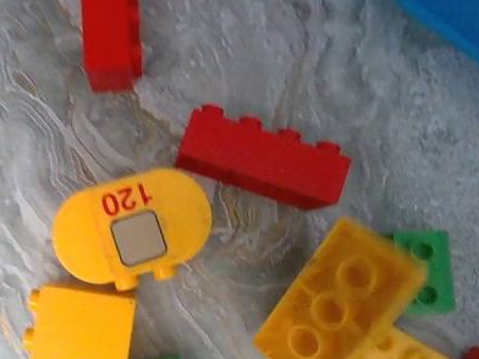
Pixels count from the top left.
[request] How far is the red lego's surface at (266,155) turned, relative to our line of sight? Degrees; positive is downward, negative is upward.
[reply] -10
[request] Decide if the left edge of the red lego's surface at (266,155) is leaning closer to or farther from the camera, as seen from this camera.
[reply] Closer
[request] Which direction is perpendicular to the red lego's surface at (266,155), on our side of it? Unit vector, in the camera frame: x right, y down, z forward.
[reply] [0.17, -0.12, -0.98]
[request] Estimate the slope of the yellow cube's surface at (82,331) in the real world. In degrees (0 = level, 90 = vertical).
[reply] 0 degrees
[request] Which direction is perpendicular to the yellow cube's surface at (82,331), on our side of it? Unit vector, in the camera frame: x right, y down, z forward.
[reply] [0.18, -0.13, -0.97]
